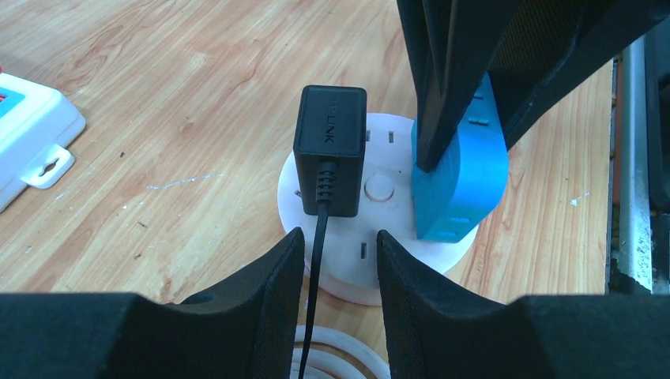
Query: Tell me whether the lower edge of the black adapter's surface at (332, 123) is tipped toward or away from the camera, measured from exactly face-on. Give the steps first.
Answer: Normal (right, down, forward): x=-0.03, y=-0.45, z=-0.89
Result: Toward the camera
